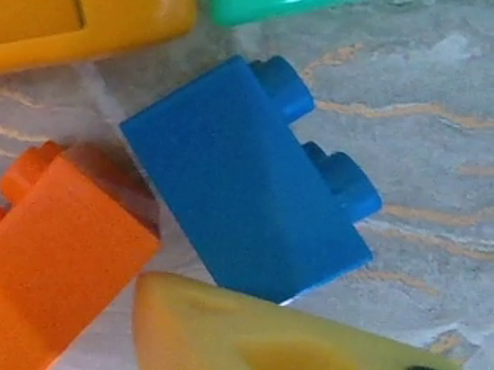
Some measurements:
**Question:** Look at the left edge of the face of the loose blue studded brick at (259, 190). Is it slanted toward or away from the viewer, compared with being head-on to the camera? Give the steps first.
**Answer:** Normal (right, down, forward): [0.20, 0.06, -0.98]
Result: Toward the viewer.

